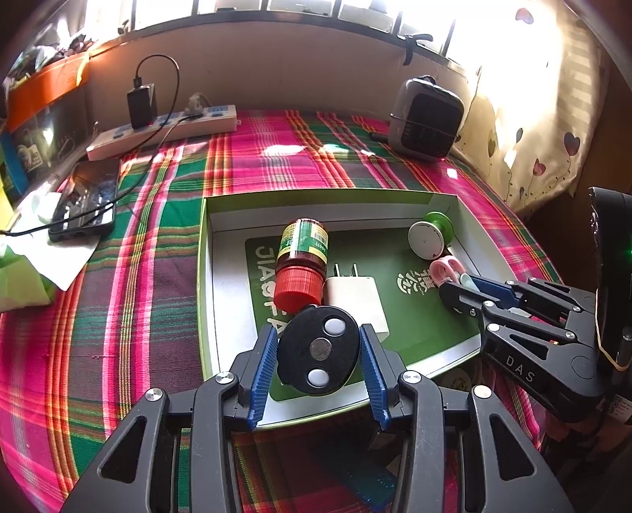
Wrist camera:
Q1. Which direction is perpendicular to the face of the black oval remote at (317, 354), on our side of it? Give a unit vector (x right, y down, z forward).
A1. (-0.08, -0.41, -0.91)

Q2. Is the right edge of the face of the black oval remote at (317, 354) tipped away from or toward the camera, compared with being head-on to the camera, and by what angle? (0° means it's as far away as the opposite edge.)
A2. toward by 4 deg

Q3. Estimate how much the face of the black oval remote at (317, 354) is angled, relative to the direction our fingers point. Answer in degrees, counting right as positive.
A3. -7

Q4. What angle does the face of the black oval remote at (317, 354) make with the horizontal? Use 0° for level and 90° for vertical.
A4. 21 deg

